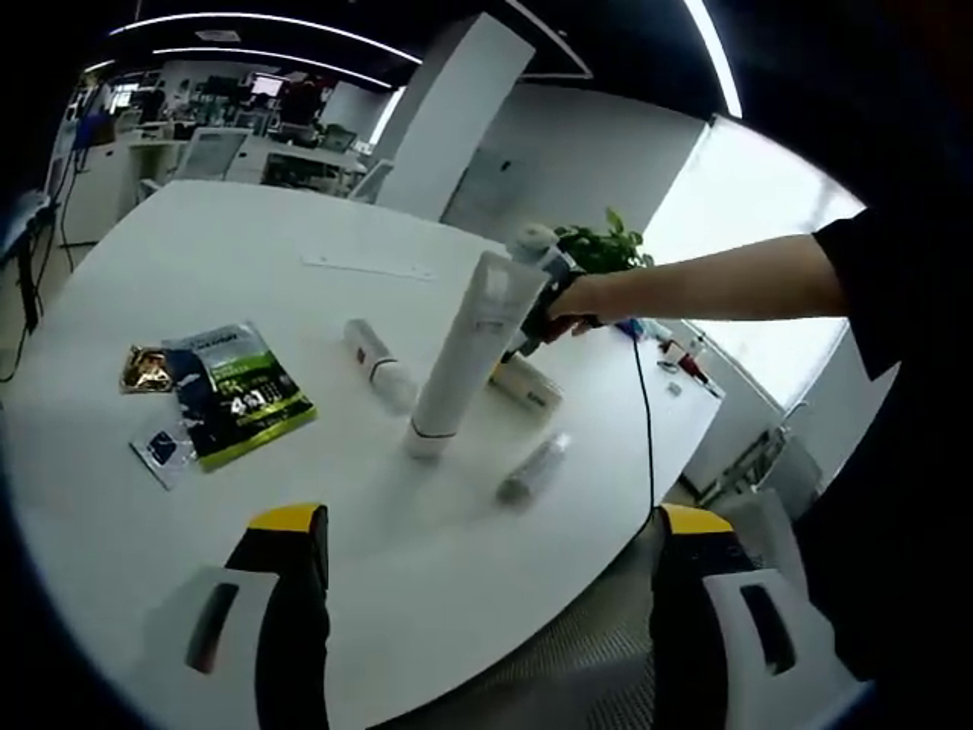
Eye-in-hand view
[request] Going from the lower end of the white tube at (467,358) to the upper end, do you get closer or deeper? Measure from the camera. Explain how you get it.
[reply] Ends: upper (520,259); lower (416,457)
Axis, lower to upper (right, down, forward): x=0.44, y=-0.77, z=-0.46
Result: Closer
